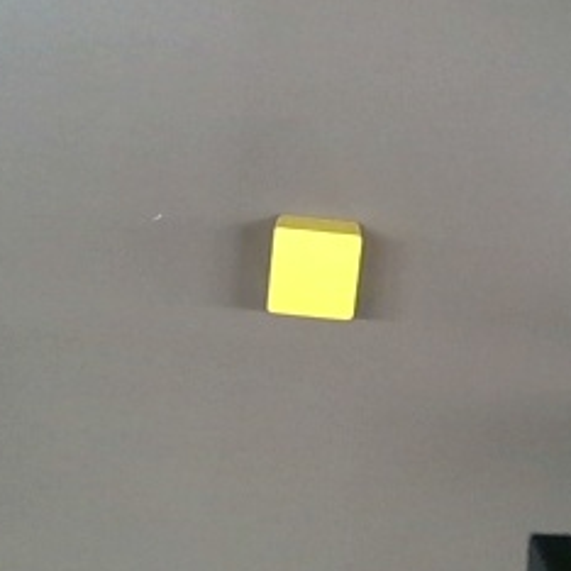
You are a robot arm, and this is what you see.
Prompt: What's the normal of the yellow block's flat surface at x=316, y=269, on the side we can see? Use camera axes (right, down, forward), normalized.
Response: x=-0.06, y=0.21, z=-0.98

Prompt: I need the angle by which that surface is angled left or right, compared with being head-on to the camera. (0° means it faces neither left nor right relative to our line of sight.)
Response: Left by 2°.

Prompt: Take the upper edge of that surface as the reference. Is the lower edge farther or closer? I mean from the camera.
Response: Farther.

